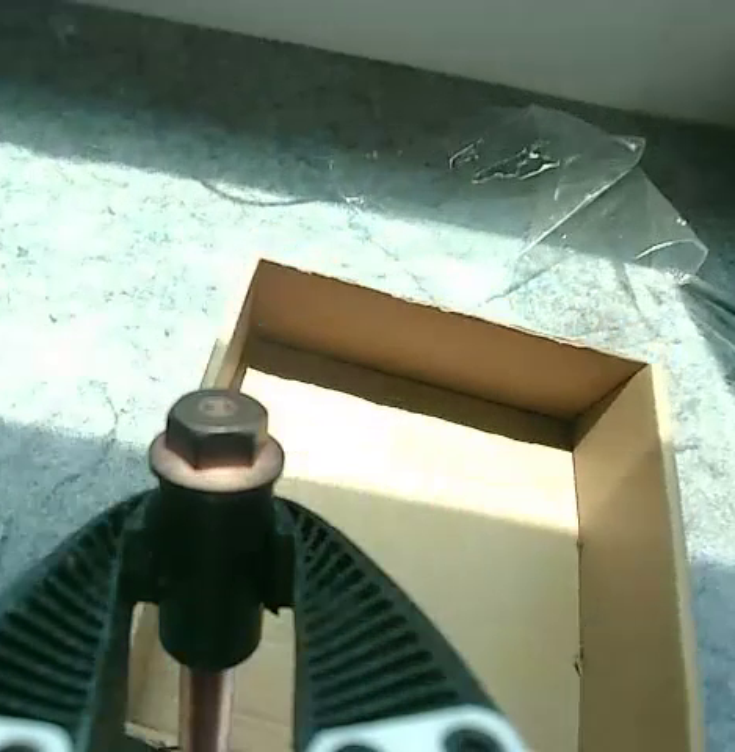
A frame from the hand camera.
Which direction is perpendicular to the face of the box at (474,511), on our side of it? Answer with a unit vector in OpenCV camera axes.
[0.28, -0.50, -0.82]
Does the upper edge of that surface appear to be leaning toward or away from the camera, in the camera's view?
Away from the camera
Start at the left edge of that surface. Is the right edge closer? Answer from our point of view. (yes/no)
No
